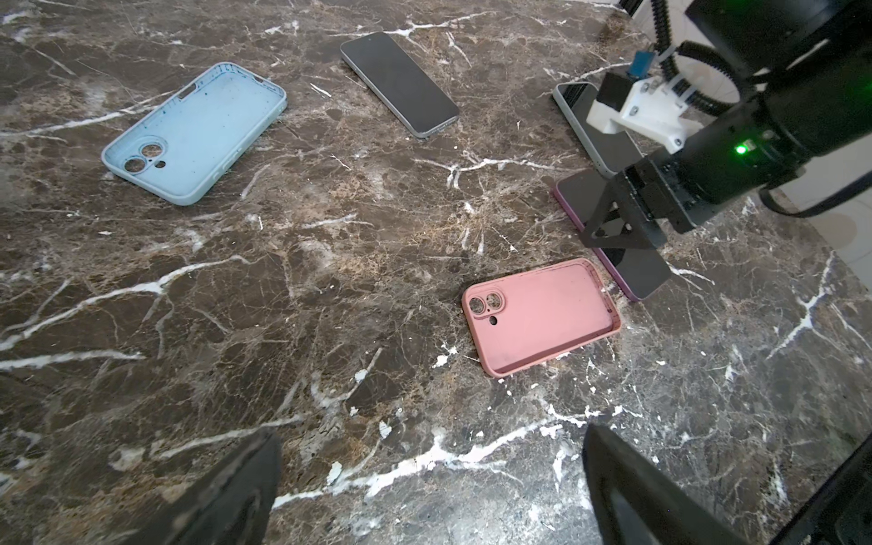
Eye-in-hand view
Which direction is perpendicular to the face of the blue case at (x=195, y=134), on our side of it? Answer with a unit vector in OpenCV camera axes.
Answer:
[0.23, -0.42, -0.88]
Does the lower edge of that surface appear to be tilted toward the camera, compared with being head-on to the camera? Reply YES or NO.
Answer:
YES
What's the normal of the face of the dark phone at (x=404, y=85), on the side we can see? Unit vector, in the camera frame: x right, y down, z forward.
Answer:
[0.23, -0.40, -0.89]
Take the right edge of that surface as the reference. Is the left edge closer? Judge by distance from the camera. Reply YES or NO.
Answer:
YES
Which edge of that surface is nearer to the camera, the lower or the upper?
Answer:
lower
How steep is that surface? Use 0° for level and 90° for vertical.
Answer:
1 degree
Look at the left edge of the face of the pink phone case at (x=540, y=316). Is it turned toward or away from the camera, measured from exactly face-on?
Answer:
toward
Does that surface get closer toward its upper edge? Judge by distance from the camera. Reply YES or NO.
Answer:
NO
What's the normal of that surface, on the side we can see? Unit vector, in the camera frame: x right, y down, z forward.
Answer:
[0.25, -0.41, -0.88]
